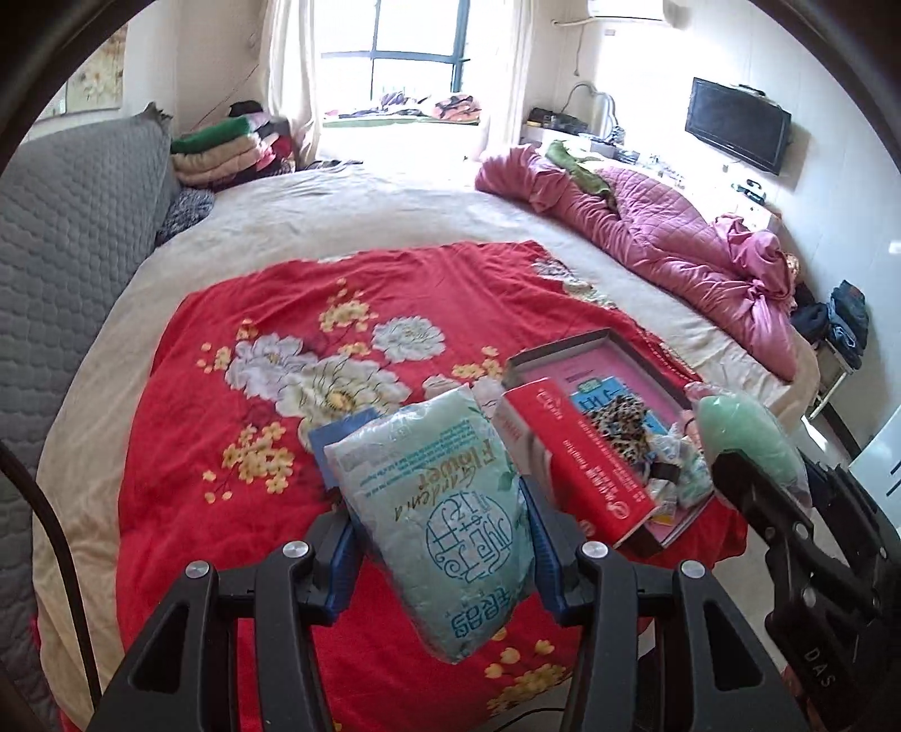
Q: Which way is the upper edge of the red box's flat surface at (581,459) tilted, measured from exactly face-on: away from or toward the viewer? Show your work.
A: Normal (right, down, forward): (0.12, -0.74, -0.66)
Result: Away
